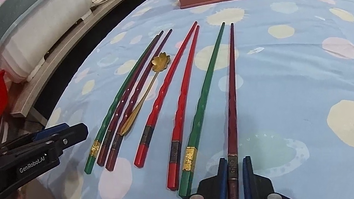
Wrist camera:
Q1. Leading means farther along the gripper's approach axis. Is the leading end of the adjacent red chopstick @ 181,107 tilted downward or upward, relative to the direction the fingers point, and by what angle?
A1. up by 41°

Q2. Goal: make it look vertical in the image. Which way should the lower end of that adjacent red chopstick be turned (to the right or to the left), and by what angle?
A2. turn it right by 9°

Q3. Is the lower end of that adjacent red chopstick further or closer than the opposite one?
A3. closer

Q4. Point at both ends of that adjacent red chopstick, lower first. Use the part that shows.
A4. 172,190 and 198,25

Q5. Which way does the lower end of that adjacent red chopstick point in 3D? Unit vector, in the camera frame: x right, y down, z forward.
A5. x=-0.15, y=0.77, z=-0.63

